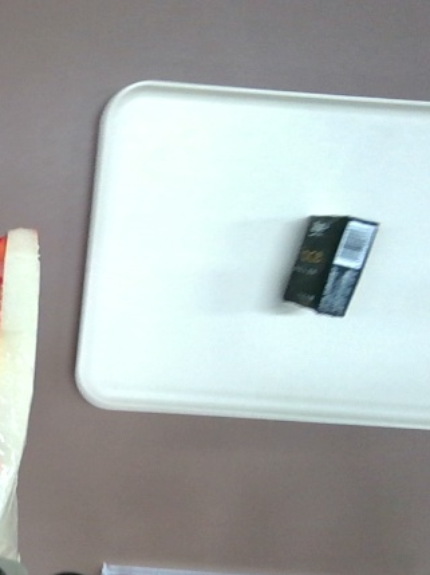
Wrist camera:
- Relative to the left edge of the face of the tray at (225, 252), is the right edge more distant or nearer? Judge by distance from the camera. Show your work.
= Normal (right, down, forward): x=0.35, y=0.16, z=-0.92
Result: more distant
